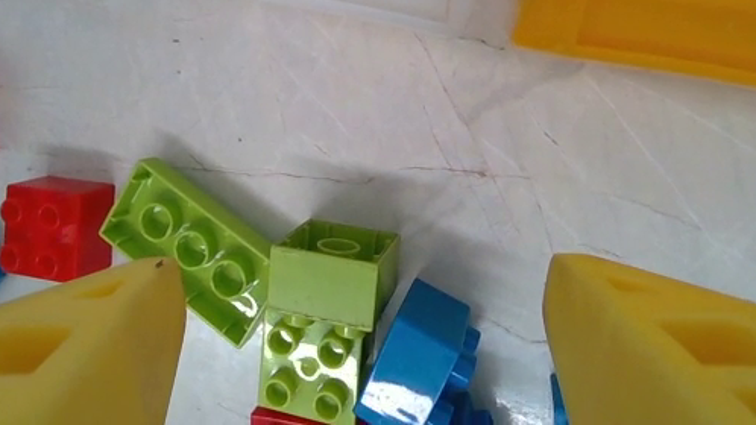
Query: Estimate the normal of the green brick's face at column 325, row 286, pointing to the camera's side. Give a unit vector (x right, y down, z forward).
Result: [-0.23, 0.24, -0.95]
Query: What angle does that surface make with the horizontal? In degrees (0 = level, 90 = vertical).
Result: 0°
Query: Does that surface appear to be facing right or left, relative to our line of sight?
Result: Left
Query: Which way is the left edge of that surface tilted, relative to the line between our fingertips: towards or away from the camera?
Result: Away
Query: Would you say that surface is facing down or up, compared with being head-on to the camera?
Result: Down
